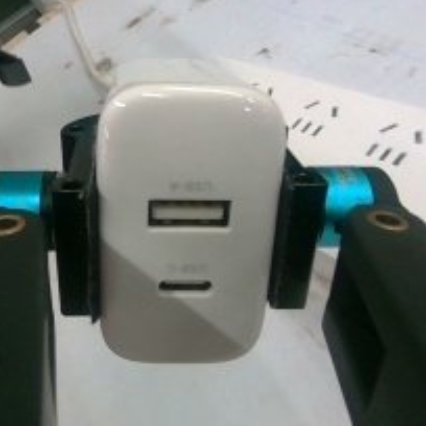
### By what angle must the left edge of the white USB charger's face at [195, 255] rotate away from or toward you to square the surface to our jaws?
Turn it toward me by 2°

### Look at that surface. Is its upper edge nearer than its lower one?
Yes

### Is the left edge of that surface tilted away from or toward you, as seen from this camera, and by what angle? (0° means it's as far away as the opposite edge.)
Toward me by 7°

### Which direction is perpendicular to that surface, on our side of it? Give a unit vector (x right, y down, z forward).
[0.14, 0.36, -0.92]

